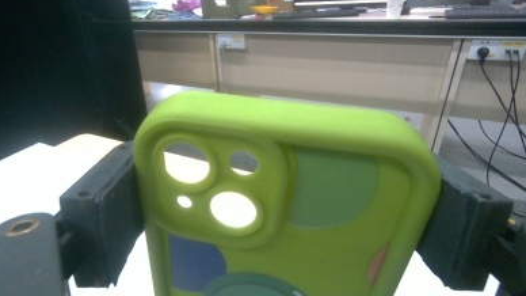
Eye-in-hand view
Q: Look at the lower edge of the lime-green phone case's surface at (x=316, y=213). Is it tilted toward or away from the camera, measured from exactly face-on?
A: Away.
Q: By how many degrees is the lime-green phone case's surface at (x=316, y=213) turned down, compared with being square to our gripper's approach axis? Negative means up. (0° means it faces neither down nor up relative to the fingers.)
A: 4
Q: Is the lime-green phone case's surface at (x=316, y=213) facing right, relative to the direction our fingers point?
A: No.
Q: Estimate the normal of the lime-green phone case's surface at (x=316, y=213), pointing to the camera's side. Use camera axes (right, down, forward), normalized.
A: x=-0.07, y=0.42, z=-0.91
